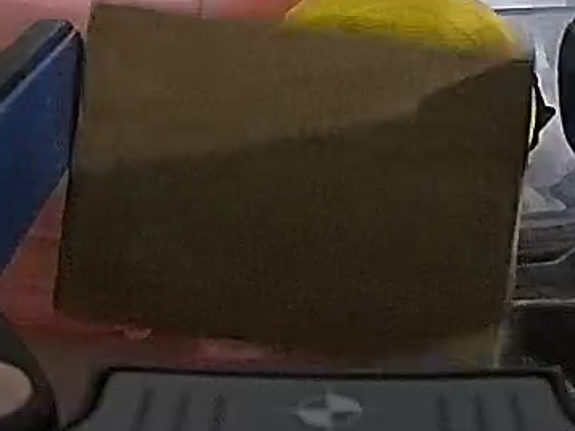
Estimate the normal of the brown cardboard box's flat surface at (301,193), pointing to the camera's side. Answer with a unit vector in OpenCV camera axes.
x=-0.04, y=0.31, z=-0.95
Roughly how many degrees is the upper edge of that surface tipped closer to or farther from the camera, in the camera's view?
17° closer.
